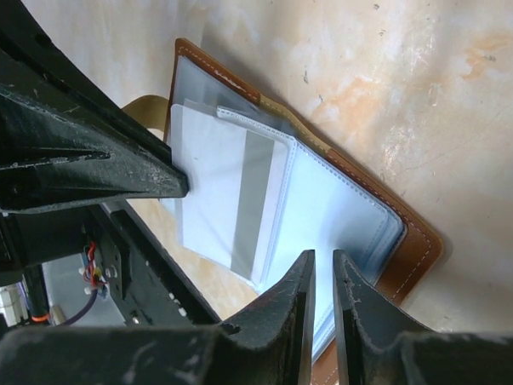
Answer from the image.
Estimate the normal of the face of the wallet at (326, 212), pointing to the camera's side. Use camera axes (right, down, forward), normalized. [-0.74, 0.18, -0.65]
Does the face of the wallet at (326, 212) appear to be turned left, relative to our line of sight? Yes.
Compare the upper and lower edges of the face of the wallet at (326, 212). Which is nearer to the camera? The upper edge.
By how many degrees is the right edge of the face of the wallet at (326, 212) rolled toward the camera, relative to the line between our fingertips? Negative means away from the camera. 36
